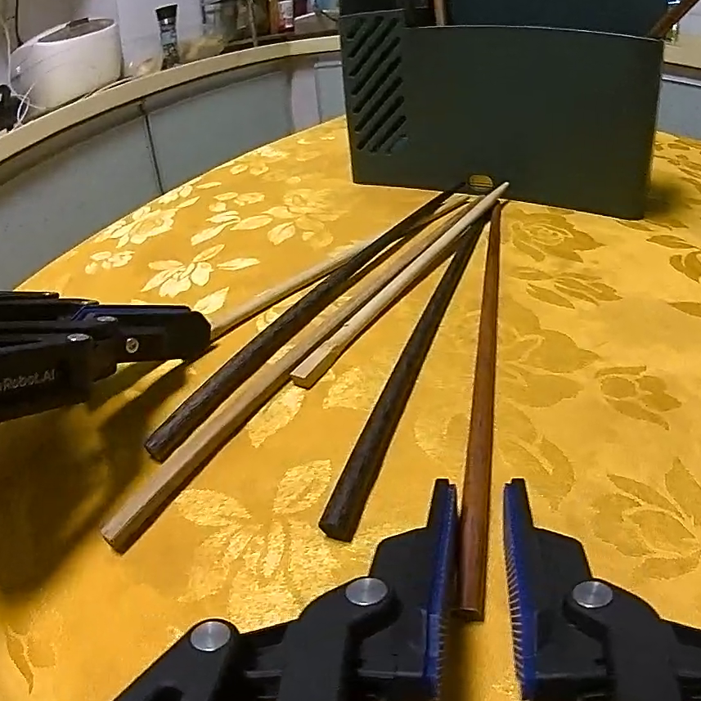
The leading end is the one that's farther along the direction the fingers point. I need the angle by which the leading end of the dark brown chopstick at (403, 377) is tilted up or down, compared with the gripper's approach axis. 25 degrees up
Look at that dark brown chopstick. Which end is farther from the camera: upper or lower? the upper end
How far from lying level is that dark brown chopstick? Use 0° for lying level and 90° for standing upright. 1 degree
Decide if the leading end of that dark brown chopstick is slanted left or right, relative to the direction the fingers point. right
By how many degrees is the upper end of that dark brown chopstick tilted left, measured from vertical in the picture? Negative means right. -25
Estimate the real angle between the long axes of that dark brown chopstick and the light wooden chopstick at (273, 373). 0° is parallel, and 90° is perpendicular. 13 degrees
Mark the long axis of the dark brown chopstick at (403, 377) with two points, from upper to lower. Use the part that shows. (480, 219) and (331, 538)
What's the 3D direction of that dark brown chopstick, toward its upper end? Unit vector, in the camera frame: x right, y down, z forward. x=0.37, y=-0.59, z=0.72
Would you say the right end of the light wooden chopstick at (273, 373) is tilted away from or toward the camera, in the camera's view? away from the camera
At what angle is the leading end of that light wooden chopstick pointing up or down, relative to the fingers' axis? 25 degrees up
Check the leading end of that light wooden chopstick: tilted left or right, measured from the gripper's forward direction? right
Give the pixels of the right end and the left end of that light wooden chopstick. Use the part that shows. (455, 216) and (110, 544)
